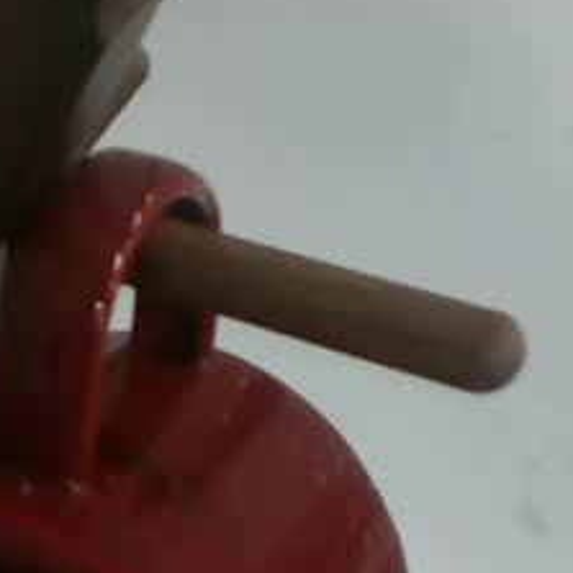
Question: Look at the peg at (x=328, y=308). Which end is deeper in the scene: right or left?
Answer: left

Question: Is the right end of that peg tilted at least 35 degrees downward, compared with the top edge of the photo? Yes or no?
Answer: no

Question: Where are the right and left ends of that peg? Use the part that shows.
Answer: (x=522, y=370) and (x=144, y=249)

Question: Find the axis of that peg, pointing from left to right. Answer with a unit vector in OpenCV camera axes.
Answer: [0.85, 0.28, -0.44]

